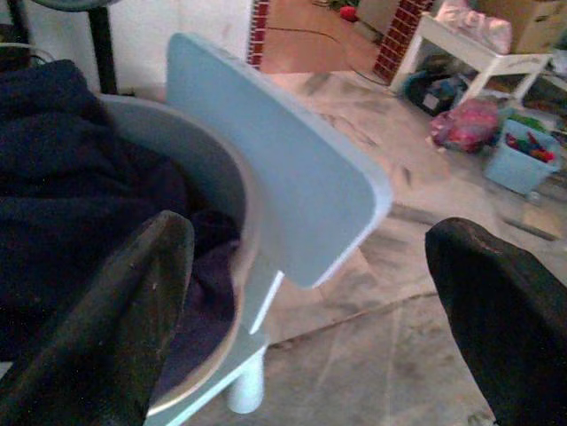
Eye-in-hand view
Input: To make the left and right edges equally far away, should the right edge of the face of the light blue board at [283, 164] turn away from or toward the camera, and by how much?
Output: Turn it 44° away from the camera
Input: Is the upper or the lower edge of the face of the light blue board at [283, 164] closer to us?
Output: The upper edge
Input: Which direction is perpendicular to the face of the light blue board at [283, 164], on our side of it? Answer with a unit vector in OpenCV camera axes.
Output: x=-0.68, y=0.28, z=-0.68
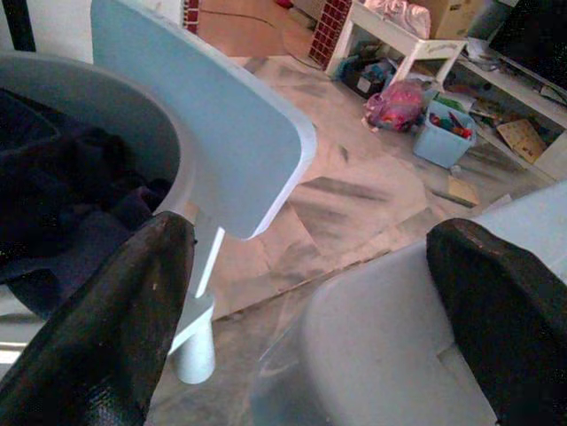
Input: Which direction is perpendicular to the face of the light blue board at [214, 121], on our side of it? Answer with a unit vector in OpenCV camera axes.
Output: x=-0.56, y=0.32, z=-0.76
